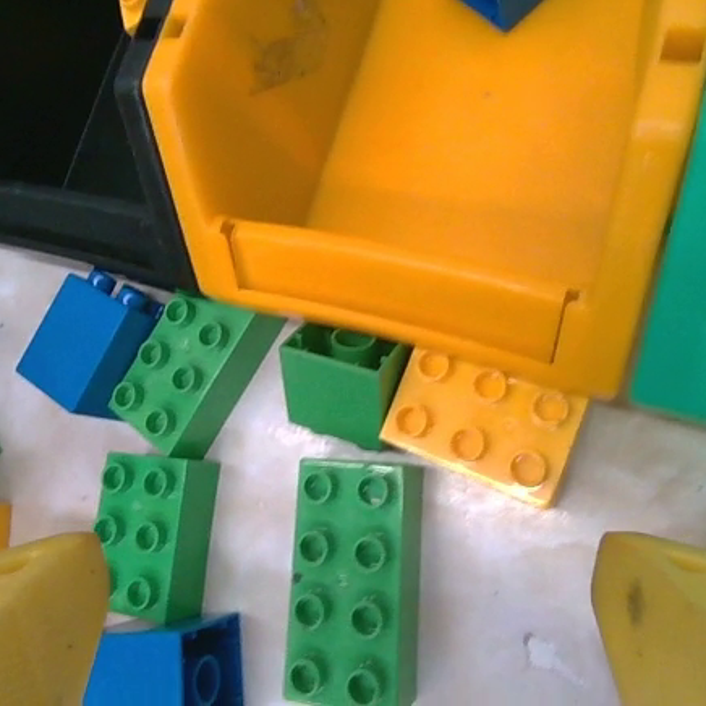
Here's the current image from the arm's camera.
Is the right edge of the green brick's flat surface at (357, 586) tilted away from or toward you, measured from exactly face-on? toward me
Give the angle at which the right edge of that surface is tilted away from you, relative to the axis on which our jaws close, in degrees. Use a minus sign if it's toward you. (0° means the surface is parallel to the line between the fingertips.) -20
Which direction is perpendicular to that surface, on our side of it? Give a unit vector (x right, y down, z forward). x=-0.33, y=-0.22, z=-0.92
